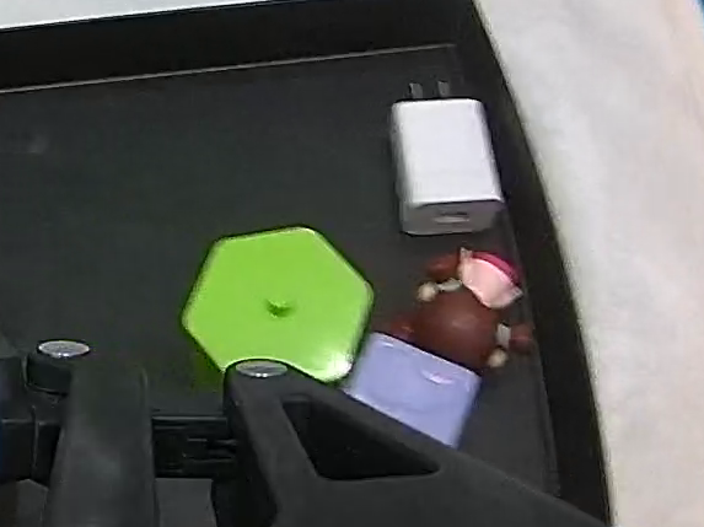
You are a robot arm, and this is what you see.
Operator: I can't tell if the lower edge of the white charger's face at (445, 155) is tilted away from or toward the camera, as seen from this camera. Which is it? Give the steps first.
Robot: Normal (right, down, forward): (0.11, -0.48, -0.87)
Result: Toward the camera
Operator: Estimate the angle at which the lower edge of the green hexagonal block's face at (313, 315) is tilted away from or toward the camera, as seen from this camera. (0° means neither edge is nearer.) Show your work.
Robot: Normal (right, down, forward): (0.13, -0.47, -0.88)
Result: Toward the camera by 25 degrees
